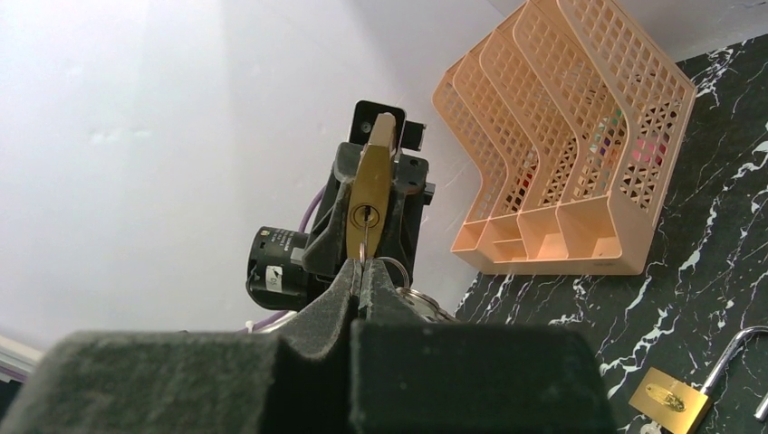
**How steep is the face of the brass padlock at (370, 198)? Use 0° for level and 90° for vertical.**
85 degrees

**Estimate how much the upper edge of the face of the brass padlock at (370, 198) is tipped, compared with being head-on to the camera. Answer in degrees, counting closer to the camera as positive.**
29

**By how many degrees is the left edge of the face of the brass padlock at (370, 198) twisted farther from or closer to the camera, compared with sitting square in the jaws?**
0 degrees

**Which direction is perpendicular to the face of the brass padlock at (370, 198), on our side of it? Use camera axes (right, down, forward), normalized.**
x=0.02, y=0.52, z=-0.85

